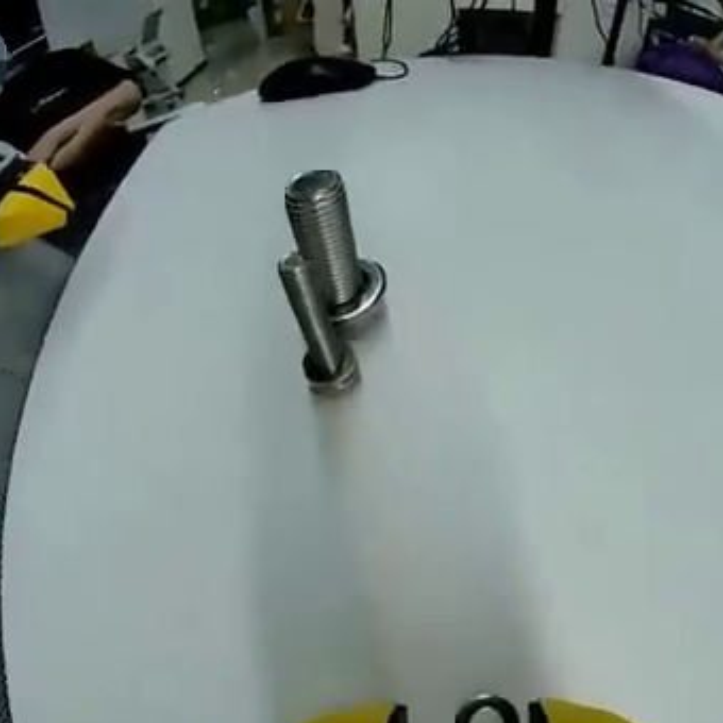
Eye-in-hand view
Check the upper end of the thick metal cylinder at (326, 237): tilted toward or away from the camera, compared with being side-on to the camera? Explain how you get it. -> Ends: upper (307, 171); lower (347, 304)
Axis, lower to upper (right, down, forward): [-0.21, -0.61, -0.76]
Result: Toward the camera
